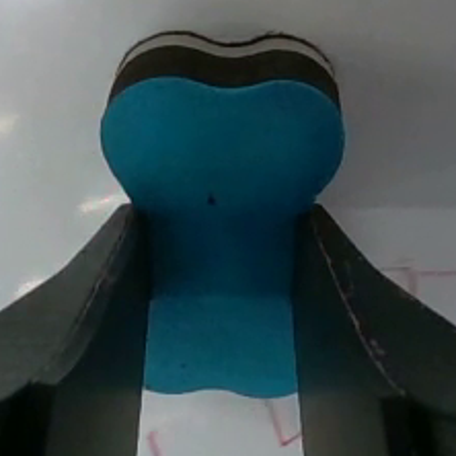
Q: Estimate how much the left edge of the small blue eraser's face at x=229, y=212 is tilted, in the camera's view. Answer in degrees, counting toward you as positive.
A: -1
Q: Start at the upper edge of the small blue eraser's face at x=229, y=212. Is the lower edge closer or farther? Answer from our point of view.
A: Farther.
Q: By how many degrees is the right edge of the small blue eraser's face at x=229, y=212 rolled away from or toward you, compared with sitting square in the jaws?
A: 1 degree toward me.
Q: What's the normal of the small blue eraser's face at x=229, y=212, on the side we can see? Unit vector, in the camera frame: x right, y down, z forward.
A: [-0.02, 0.61, -0.79]
